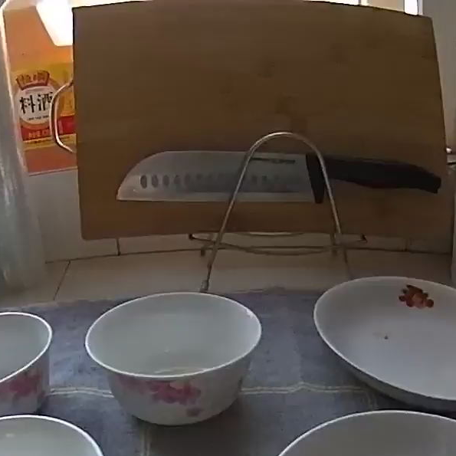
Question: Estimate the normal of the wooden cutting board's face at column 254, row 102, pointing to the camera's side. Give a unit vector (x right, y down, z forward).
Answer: x=0.06, y=-0.07, z=-1.00

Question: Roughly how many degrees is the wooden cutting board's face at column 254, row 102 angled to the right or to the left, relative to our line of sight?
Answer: To the right by 6 deg.

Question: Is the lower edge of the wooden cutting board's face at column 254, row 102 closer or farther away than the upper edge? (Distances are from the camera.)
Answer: Closer.

